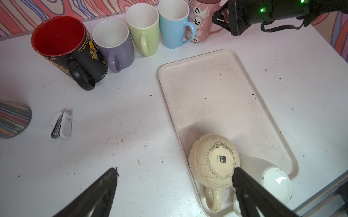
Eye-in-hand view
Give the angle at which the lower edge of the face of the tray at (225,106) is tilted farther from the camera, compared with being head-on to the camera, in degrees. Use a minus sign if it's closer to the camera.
-21
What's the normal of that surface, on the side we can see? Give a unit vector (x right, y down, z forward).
(0.06, -0.31, -0.95)
